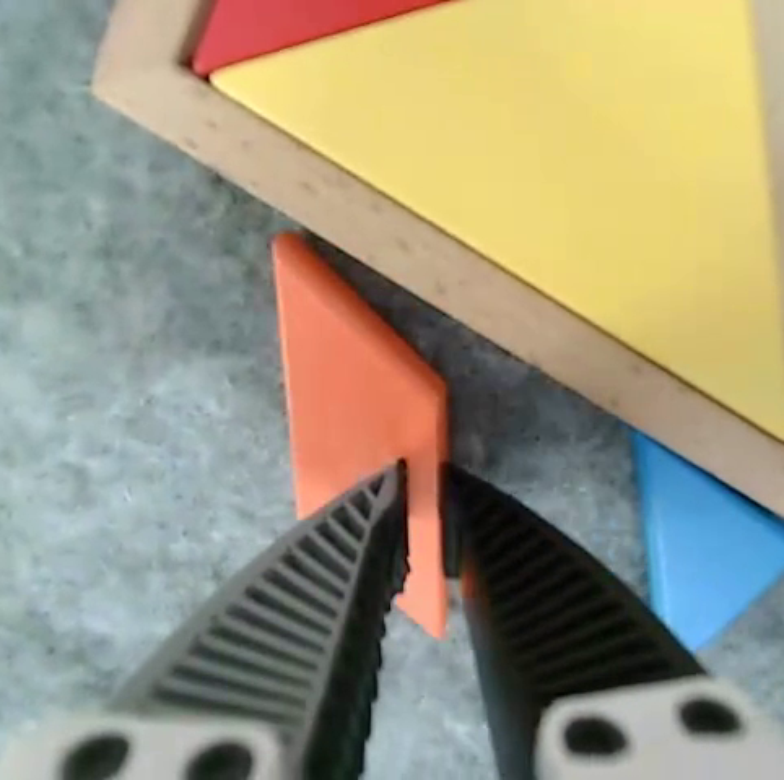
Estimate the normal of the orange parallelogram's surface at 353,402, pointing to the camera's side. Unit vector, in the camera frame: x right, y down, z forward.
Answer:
[-0.49, 0.43, -0.76]
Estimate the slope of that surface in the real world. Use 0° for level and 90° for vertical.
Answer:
18°.
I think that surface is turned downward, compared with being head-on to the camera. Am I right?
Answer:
Yes.
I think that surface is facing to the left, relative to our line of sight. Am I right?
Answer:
Yes.
